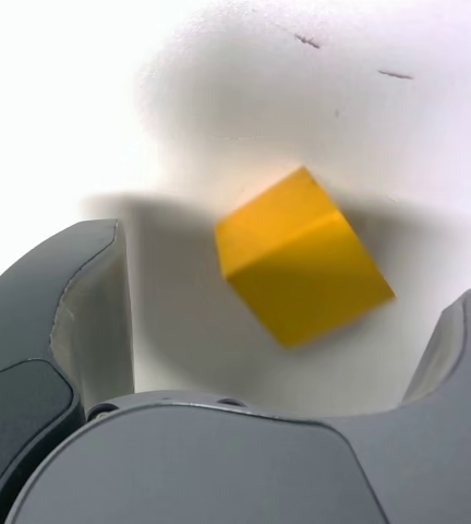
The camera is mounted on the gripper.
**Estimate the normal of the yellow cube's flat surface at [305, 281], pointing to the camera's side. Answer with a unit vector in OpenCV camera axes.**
[0.09, 0.45, -0.89]

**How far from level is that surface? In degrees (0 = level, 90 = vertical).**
3 deg

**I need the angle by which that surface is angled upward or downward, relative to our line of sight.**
Down by 30 deg

